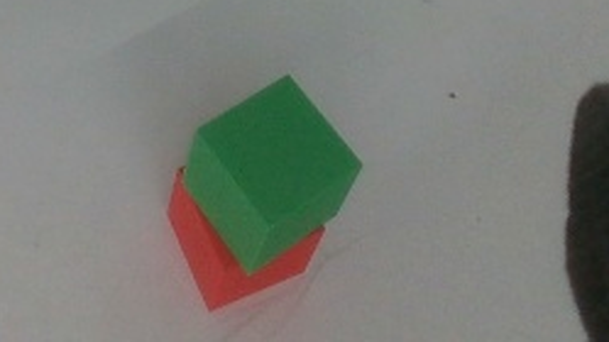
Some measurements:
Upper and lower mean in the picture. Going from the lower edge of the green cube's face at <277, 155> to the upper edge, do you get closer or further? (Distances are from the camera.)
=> Further
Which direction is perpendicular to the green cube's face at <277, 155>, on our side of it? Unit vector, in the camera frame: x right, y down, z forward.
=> (0.12, -0.35, -0.93)
